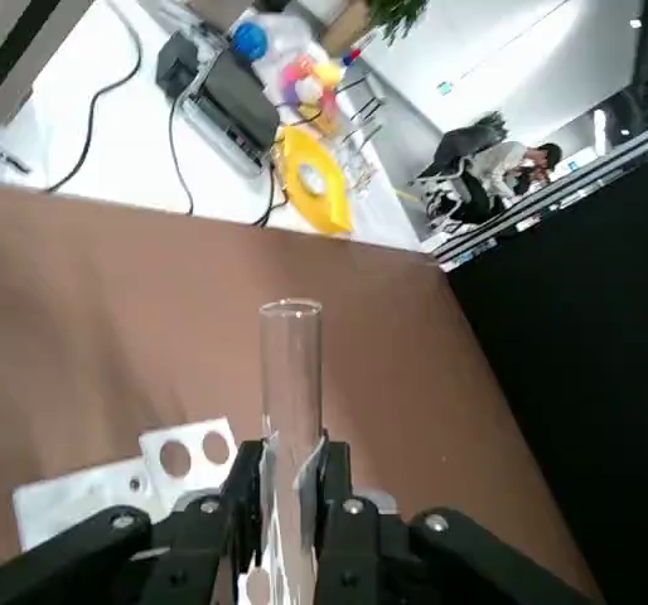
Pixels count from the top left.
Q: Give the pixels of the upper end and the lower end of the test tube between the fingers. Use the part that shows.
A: column 296, row 299 and column 285, row 604
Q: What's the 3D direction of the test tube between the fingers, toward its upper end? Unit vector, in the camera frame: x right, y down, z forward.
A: [0.04, -1.00, -0.05]
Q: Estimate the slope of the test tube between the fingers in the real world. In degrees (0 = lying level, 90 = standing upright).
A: 30°.
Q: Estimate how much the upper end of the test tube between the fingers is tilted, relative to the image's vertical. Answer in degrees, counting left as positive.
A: -2
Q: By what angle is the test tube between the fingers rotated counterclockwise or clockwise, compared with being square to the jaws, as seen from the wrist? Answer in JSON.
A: {"direction": "clockwise", "degrees": 3}
